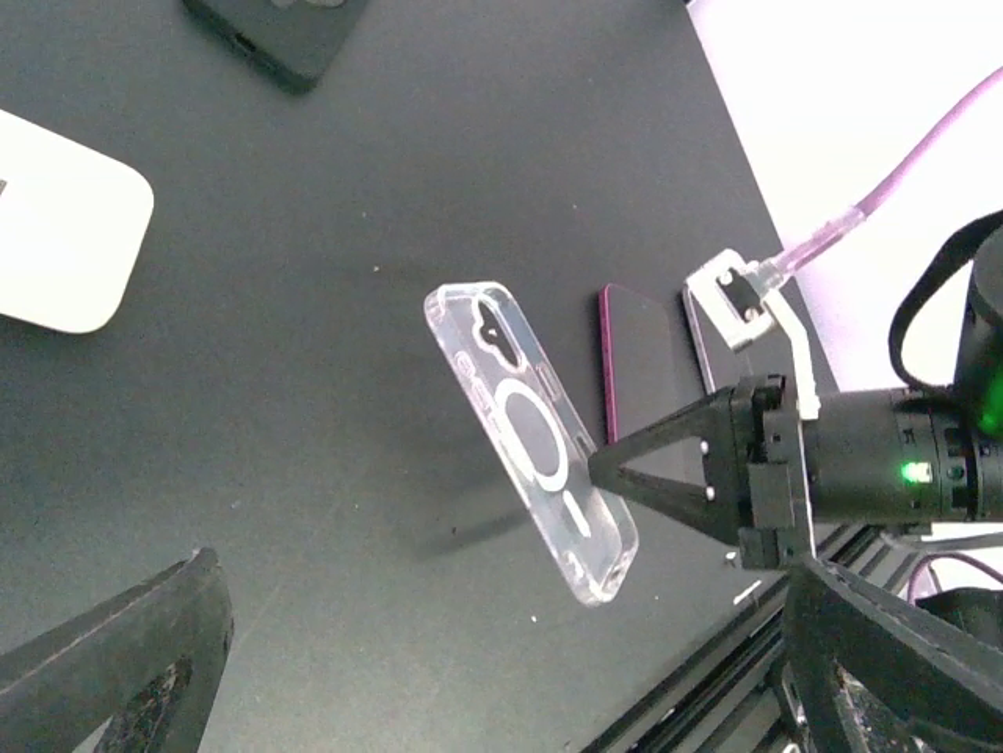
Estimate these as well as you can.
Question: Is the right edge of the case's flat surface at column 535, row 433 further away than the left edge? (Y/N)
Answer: Y

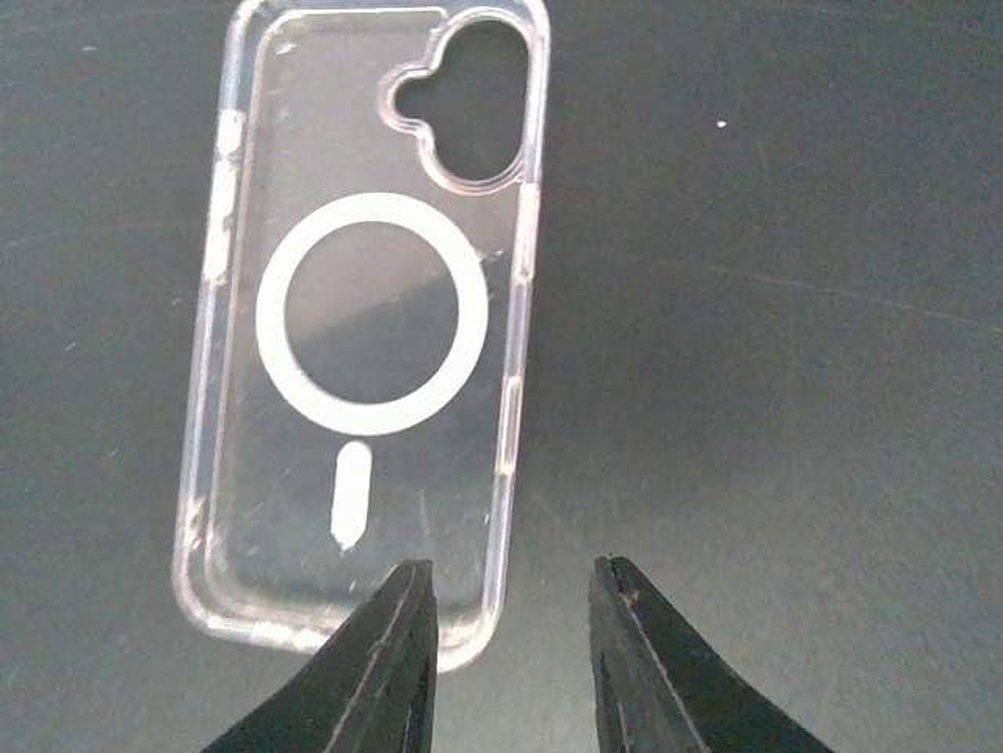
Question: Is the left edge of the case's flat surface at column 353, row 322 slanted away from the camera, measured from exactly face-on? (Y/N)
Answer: Y

